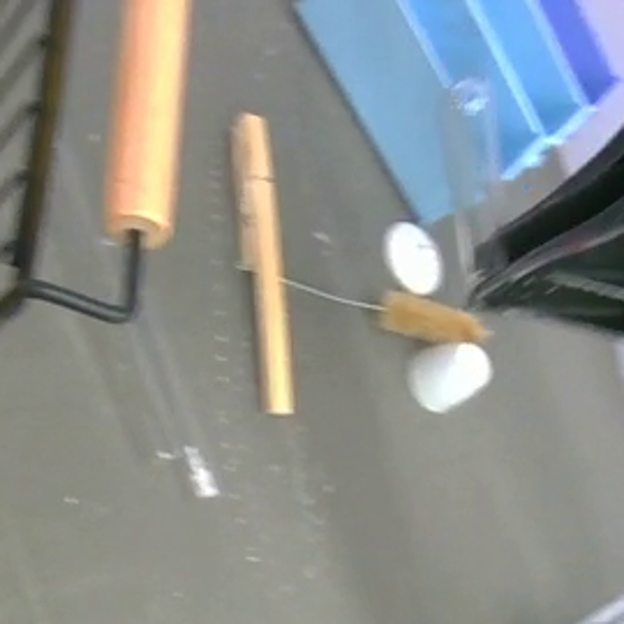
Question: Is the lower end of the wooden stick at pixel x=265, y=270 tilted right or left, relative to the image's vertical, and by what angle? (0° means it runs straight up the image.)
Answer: 6 deg right

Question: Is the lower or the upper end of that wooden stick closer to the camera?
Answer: lower

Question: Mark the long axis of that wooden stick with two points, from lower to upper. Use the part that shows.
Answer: x=281, y=413 and x=248, y=113

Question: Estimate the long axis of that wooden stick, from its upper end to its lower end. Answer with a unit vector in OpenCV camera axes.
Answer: (0.11, 0.94, -0.33)

